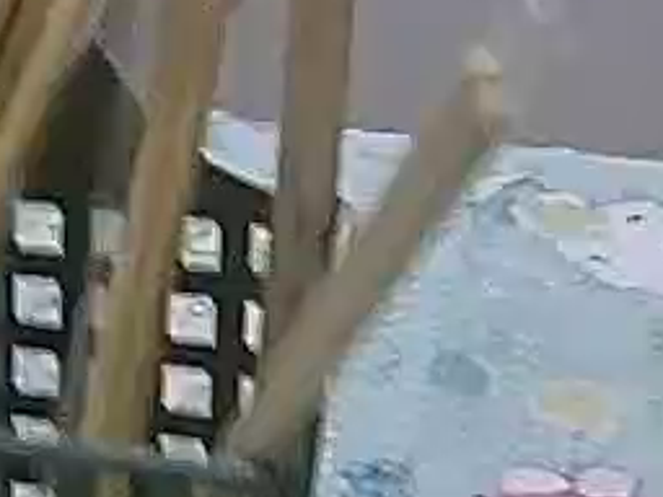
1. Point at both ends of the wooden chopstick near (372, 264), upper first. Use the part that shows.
(505, 64) and (235, 461)
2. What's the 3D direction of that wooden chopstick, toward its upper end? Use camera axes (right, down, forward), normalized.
[0.42, -0.64, -0.64]
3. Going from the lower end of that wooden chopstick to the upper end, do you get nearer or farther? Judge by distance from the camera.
Nearer.
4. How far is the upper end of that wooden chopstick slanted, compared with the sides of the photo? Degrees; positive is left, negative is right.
-34
